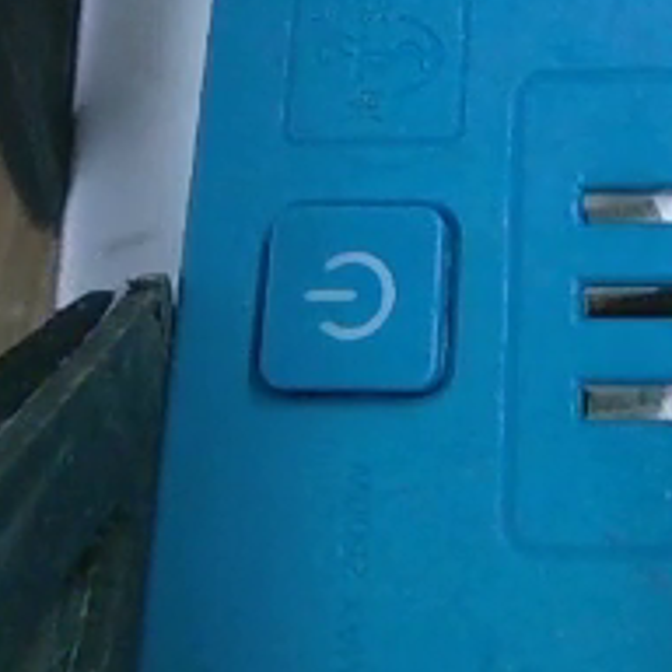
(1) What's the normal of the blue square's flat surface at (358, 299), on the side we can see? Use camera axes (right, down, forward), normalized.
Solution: [-0.21, -0.18, -0.96]
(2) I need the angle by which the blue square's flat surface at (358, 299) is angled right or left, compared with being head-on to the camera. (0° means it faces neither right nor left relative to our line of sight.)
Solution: Left by 11 degrees.
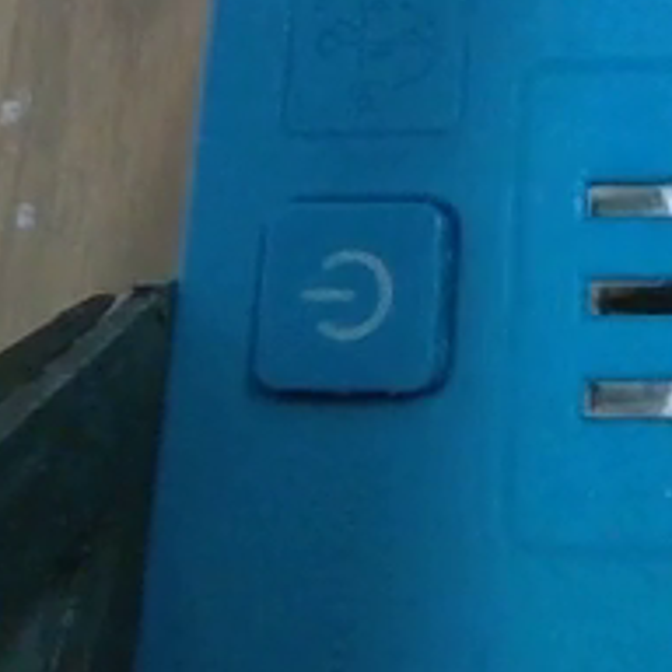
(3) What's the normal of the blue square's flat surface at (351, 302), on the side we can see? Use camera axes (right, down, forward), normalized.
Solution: [-0.33, -0.04, -0.94]
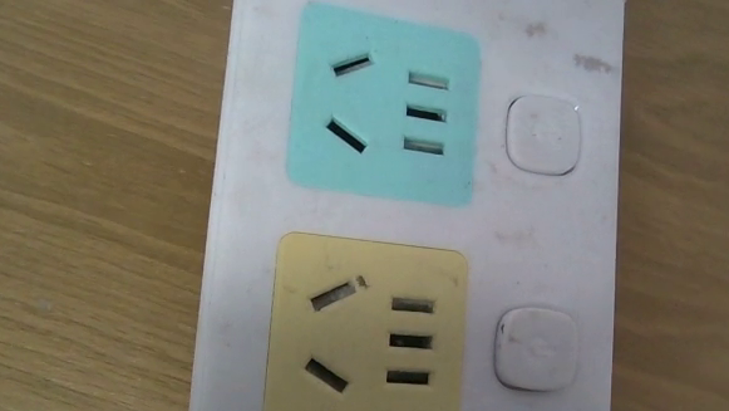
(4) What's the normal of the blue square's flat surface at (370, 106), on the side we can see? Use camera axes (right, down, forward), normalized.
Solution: [0.12, -0.28, -0.95]
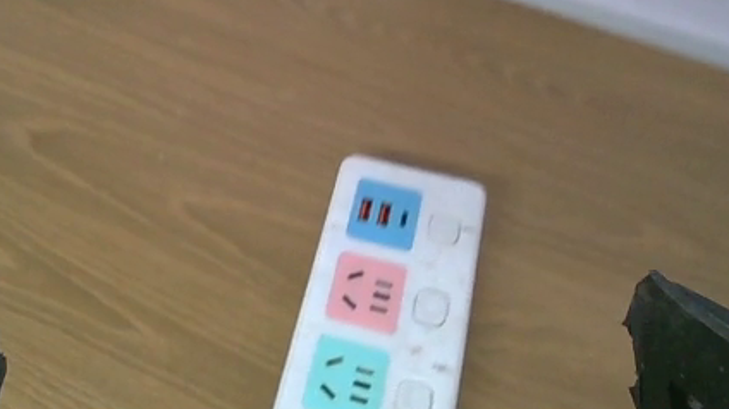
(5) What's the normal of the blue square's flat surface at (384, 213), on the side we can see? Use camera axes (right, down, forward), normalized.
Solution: [0.07, -0.42, -0.91]
